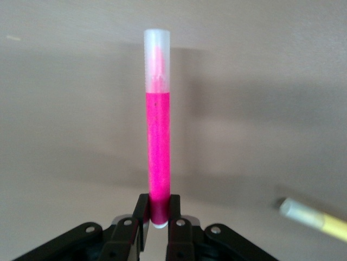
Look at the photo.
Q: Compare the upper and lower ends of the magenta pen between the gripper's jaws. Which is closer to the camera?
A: The upper end.
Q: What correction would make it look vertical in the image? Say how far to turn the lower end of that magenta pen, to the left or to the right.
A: Turn it 1 deg to the left.
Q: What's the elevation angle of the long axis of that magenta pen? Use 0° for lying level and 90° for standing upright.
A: 5 deg.
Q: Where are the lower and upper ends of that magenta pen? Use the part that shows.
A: (160, 228) and (156, 29)
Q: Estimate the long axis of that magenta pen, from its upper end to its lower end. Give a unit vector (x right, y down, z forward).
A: (0.00, 0.97, 0.23)
